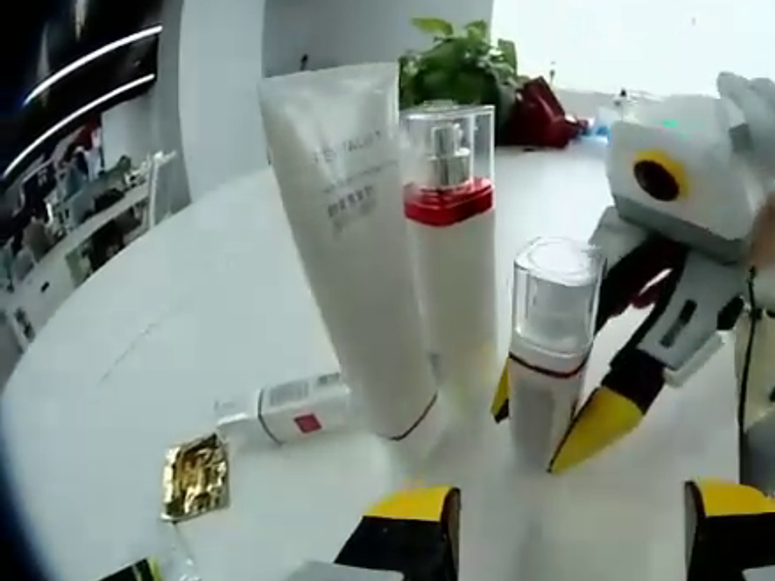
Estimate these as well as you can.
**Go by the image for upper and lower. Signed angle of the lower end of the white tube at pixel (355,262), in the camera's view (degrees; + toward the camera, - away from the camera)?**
-30

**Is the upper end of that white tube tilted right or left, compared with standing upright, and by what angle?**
Left by 1°.

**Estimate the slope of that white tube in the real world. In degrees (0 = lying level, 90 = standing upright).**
87°.

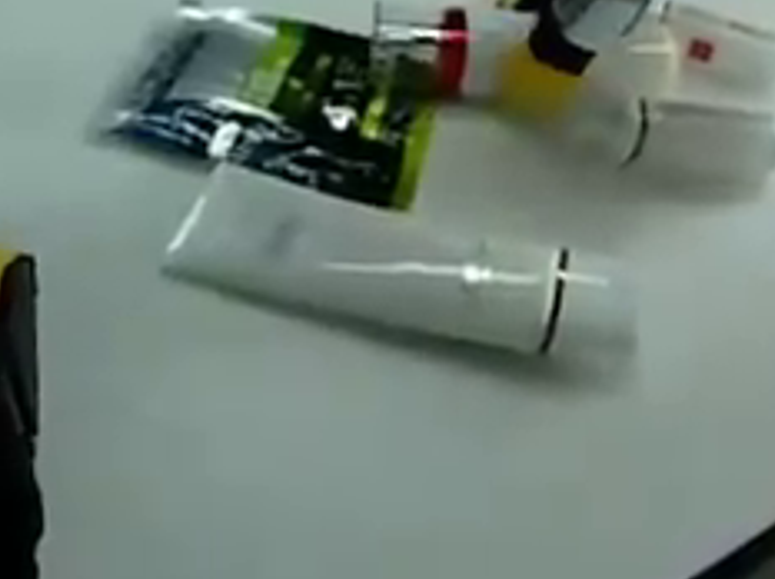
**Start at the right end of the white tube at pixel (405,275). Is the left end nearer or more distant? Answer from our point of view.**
More distant.

